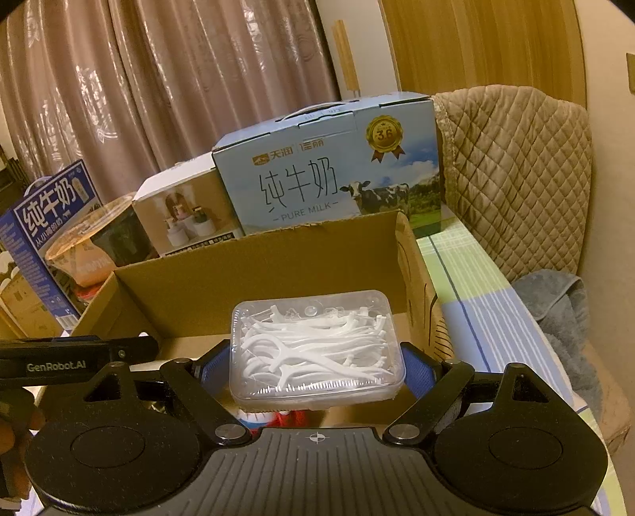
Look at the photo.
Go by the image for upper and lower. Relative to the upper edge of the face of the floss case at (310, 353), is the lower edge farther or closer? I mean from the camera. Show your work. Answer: Normal (right, down, forward): [-0.03, -0.74, -0.68]
Result: Closer
